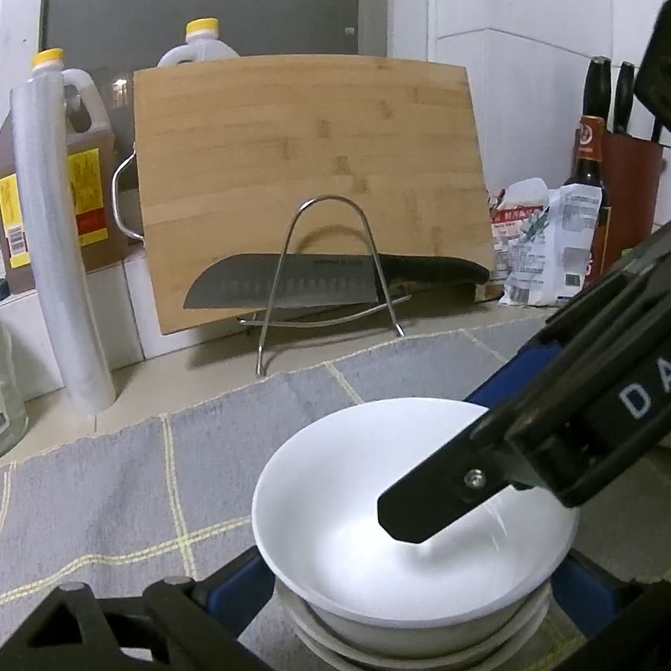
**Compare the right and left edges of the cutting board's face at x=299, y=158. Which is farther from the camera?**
right

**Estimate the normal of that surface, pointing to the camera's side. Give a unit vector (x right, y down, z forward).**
[0.35, 0.03, -0.94]

